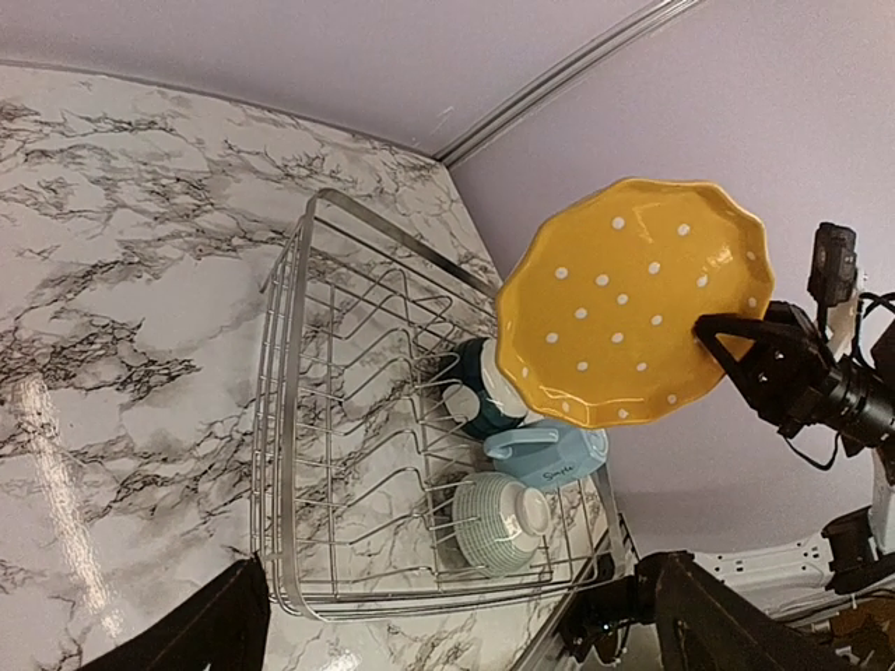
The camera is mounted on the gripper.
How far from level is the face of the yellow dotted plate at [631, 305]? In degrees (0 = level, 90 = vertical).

77 degrees

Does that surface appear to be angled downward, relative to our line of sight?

yes

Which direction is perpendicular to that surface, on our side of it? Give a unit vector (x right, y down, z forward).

(0.03, 0.57, -0.82)

